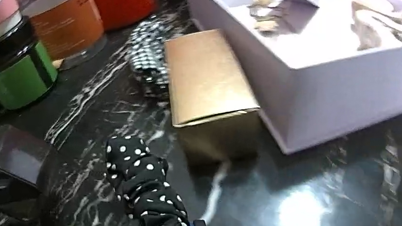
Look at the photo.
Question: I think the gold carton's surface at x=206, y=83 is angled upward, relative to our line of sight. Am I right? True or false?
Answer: True.

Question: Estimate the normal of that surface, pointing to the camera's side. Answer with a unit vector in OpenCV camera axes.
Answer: x=-0.17, y=-0.73, z=-0.66

